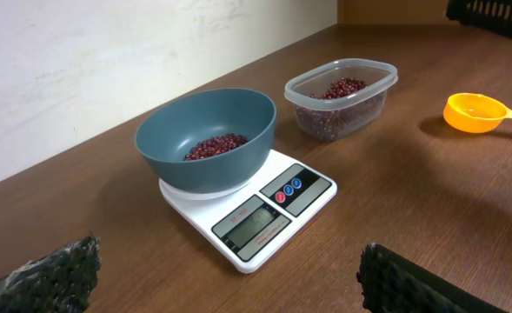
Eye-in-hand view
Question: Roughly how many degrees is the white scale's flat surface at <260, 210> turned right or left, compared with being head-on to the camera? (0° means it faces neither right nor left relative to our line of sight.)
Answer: Left by 3°.

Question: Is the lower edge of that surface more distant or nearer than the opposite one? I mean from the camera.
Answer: Nearer.

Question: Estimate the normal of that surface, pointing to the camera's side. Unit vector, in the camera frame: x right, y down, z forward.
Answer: x=-0.06, y=-0.76, z=-0.65

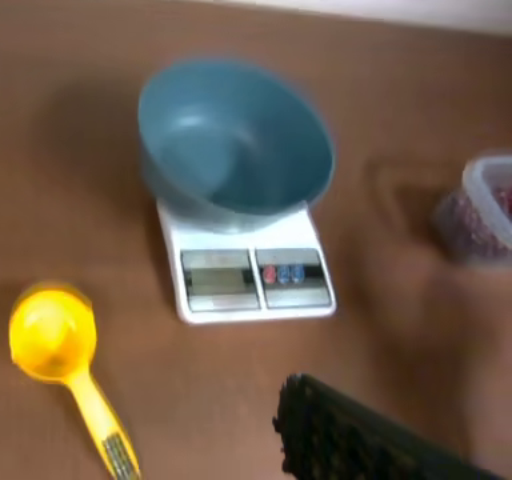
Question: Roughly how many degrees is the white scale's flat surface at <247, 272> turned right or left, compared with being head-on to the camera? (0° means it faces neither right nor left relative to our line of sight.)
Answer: Right by 31°.

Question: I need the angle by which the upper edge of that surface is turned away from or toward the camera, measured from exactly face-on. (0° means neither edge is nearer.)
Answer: Away by 20°.

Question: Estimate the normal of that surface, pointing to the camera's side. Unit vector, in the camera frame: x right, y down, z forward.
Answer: x=0.51, y=-0.36, z=-0.78

